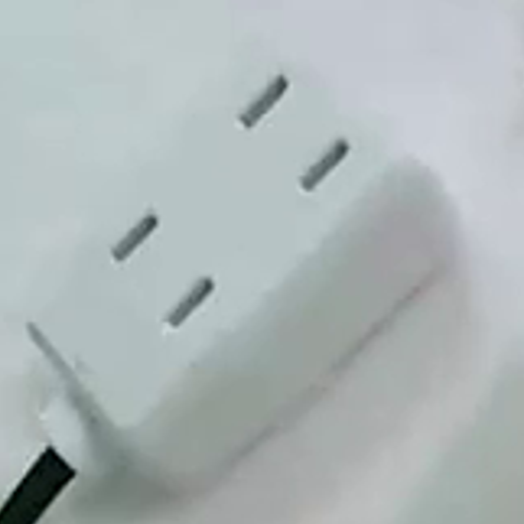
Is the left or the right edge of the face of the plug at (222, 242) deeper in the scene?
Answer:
left
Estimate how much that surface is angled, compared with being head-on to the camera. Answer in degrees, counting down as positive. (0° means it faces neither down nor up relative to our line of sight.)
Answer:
-22
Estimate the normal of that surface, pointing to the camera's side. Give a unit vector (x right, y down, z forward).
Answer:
[-0.32, -0.34, -0.88]
